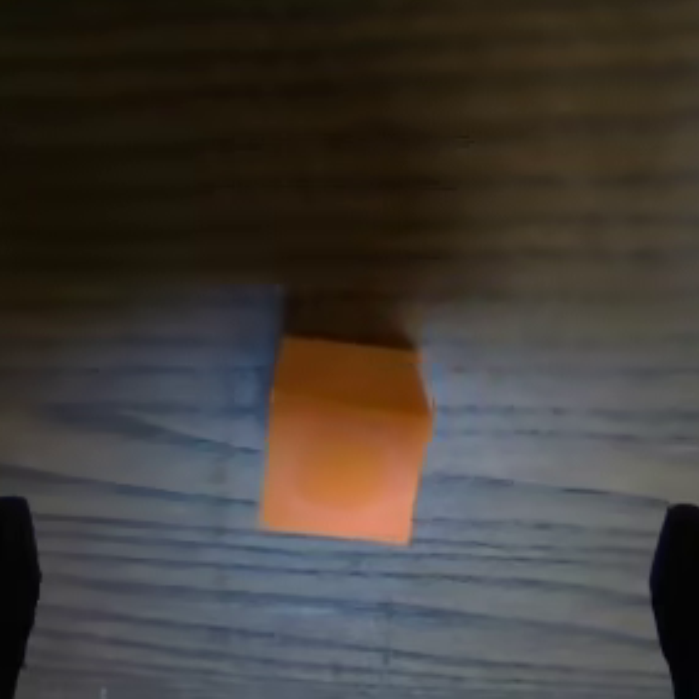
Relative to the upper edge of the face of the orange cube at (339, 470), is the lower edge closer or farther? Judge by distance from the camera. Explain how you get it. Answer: Normal (right, down, forward): [0.02, 0.23, -0.97]
Result: Farther.
